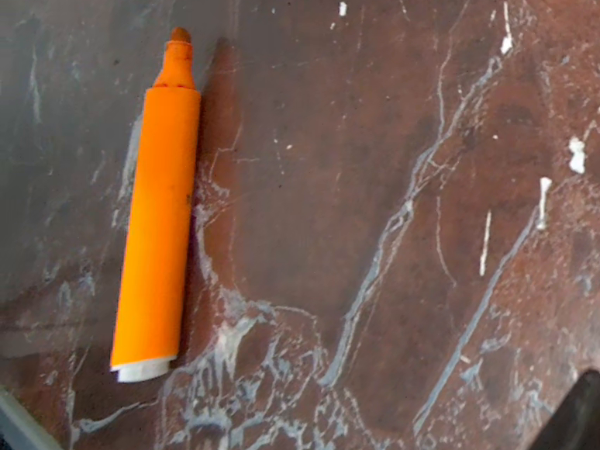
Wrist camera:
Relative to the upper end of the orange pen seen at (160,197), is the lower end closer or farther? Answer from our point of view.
Closer.
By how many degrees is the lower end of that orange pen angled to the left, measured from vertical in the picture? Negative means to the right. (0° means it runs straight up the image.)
6
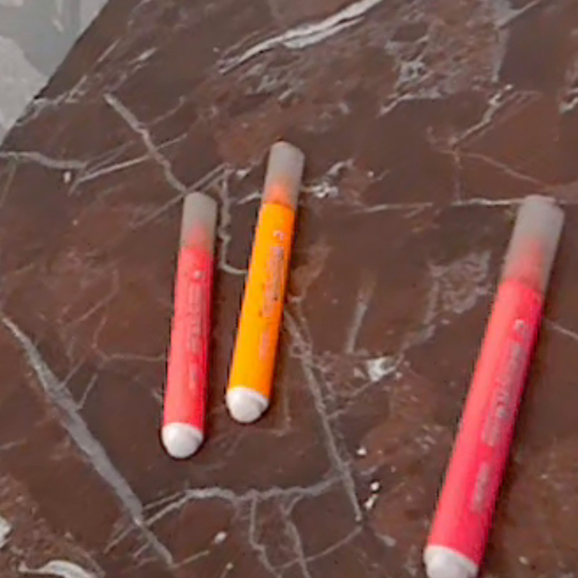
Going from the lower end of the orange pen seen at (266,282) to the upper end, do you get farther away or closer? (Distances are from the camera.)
Farther away.
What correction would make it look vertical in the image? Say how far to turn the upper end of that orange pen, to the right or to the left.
Turn it 9 deg left.
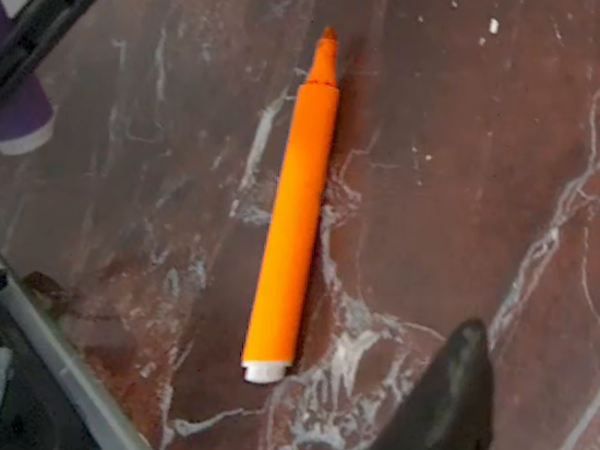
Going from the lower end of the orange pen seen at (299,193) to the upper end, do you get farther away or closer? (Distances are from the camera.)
Farther away.
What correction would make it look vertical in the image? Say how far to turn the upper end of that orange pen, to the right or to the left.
Turn it 11 deg left.
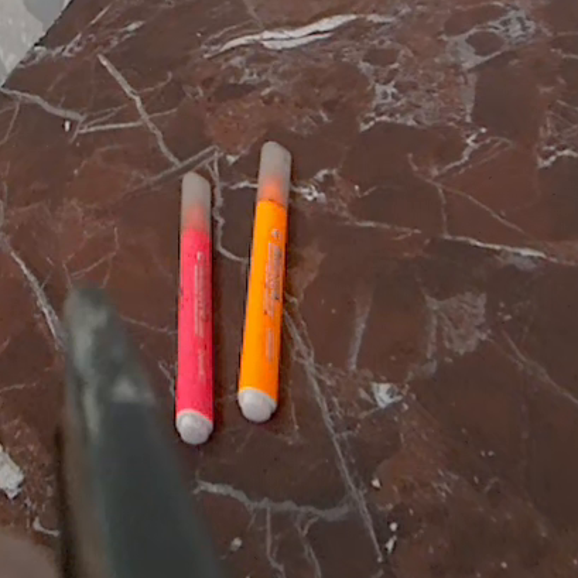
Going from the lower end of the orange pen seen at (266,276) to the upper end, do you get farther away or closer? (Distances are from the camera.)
Farther away.
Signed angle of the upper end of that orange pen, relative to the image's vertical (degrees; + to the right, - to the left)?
5
